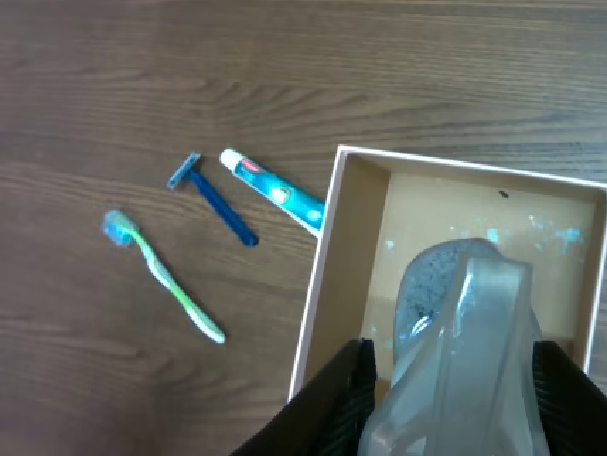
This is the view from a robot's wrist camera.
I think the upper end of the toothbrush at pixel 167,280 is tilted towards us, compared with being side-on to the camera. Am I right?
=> No.
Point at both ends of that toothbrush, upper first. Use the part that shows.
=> 109,211 and 221,343
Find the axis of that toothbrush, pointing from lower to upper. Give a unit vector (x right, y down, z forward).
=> (-0.63, -0.66, 0.40)
